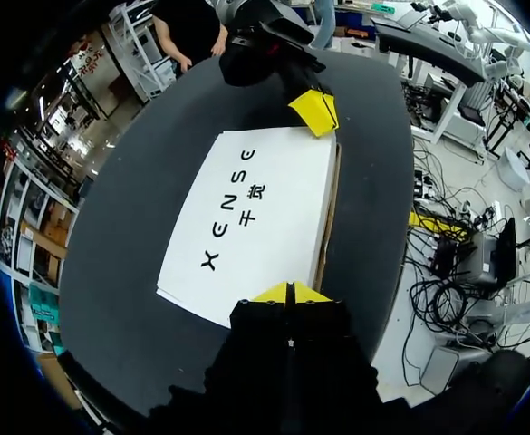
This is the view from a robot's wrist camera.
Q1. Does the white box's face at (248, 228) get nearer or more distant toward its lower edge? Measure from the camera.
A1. Nearer

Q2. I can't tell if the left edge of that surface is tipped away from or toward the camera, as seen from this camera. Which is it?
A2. Away

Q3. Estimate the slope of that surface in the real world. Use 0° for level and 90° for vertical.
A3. 6°

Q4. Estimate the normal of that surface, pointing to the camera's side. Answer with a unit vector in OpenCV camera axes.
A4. [-0.33, -0.39, -0.86]

